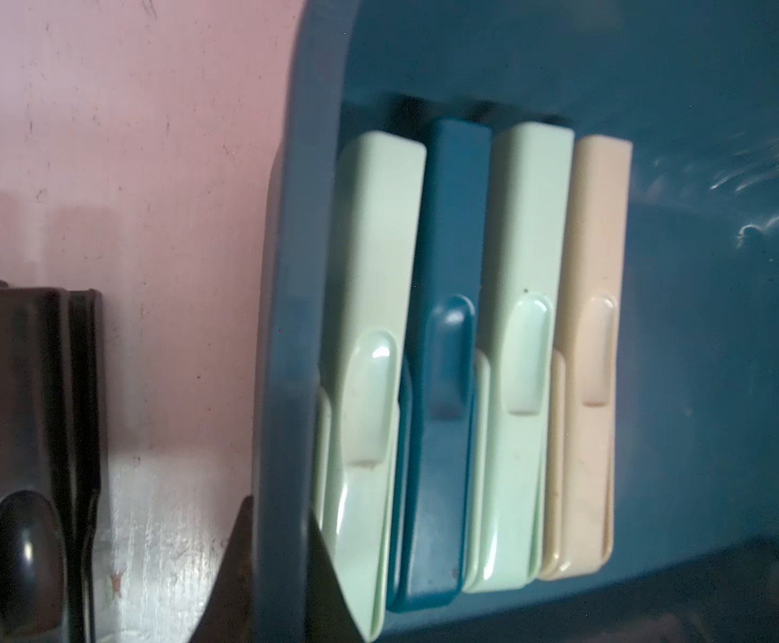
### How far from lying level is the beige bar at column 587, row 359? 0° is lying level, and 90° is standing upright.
2 deg

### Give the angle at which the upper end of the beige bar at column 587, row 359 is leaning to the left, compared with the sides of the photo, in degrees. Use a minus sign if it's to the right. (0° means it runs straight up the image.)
-3

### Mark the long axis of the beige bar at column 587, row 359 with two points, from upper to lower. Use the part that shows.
column 600, row 134 and column 572, row 592

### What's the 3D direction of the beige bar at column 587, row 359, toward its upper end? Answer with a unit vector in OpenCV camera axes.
(0.03, -1.00, -0.06)

